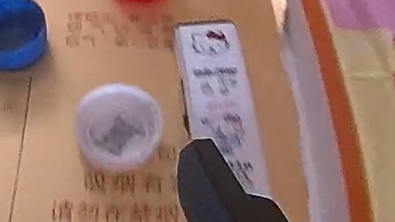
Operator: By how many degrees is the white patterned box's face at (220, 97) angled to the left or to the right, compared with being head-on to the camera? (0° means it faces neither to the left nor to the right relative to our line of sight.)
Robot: Right by 9°.
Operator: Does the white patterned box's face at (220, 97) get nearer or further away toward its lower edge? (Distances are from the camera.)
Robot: Nearer.
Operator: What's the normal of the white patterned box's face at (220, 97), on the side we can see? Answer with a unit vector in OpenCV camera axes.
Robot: [0.10, -0.49, -0.86]
